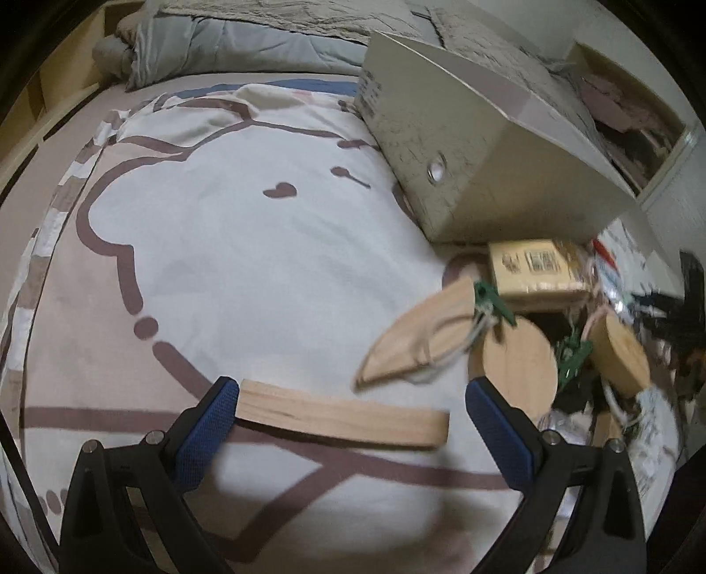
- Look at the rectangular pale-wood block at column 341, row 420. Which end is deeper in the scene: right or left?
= right
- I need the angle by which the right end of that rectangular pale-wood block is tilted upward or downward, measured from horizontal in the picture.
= 9° down
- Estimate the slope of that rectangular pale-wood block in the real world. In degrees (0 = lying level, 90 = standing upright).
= 4°
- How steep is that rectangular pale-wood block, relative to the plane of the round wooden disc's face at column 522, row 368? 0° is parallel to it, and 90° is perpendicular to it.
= 3°
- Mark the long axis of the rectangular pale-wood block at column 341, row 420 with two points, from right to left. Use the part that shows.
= column 448, row 430 and column 237, row 397
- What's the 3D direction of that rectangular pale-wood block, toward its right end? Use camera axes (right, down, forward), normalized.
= (0.97, 0.22, 0.10)
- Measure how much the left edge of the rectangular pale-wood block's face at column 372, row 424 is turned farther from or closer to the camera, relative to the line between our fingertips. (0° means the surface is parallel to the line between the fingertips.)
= 11° closer
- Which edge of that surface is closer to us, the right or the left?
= left
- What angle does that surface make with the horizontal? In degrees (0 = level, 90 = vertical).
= 6°
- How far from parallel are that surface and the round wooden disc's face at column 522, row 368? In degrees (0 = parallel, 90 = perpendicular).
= 4°
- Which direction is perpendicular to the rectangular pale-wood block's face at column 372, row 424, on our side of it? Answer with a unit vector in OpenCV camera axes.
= (0.22, -0.48, -0.85)
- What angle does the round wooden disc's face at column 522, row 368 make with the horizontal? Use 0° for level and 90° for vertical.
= 8°
